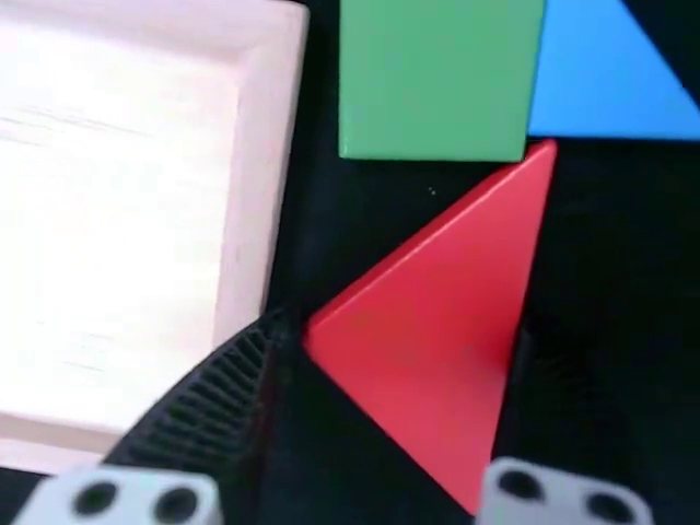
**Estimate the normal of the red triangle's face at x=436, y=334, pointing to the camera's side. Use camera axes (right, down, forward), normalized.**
x=-0.02, y=0.34, z=-0.94

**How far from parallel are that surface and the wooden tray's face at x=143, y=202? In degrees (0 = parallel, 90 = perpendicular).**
2 degrees

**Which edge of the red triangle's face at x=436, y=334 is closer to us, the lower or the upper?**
the upper edge

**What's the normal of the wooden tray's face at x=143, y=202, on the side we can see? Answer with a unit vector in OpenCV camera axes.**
x=-0.05, y=0.36, z=-0.93

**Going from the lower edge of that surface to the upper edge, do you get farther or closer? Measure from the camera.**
closer

